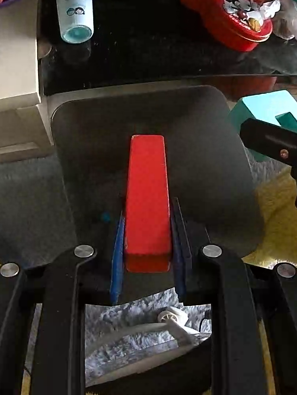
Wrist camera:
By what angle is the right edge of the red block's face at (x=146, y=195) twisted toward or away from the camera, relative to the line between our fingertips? 1 deg away.
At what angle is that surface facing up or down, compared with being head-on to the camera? 37 deg up.
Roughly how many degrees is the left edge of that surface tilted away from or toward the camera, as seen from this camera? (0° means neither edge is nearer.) 2 deg toward.
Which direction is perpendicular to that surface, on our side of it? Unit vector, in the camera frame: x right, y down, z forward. [0.03, -0.59, -0.81]
